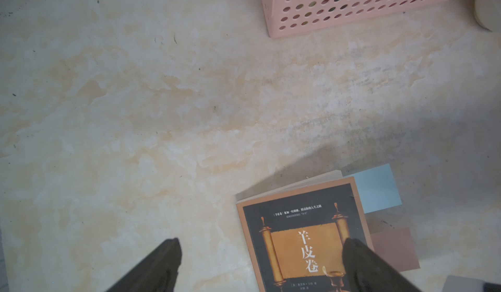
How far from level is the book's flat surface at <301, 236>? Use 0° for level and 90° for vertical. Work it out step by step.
Normal (right, down, forward): [-0.21, 0.11, -0.97]
Up: [-0.01, -0.01, -1.00]
Result: 13 degrees.
